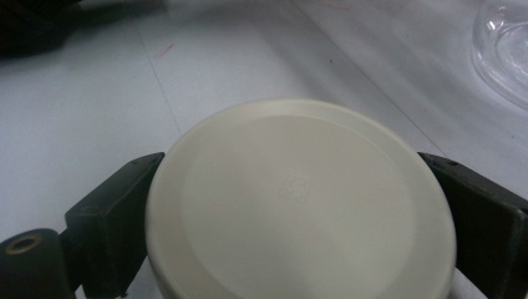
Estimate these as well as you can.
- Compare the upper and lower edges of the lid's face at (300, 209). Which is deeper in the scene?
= the upper edge
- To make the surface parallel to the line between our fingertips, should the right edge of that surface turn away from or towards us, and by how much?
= 0°
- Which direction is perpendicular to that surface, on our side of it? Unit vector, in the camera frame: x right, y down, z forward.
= (0.02, -0.58, -0.82)
